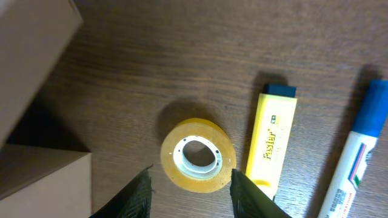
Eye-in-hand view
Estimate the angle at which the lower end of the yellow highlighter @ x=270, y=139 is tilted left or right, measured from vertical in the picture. left by 11 degrees
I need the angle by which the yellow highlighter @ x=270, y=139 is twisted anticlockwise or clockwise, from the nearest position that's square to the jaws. clockwise by 7 degrees
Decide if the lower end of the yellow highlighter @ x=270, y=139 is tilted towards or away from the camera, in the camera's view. away
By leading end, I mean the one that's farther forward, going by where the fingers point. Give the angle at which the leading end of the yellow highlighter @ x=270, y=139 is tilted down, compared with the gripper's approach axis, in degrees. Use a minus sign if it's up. -74
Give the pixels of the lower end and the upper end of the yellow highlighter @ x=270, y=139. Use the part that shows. x=259, y=195 and x=280, y=85
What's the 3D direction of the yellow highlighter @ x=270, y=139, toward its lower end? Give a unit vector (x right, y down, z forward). x=-0.12, y=0.98, z=0.15
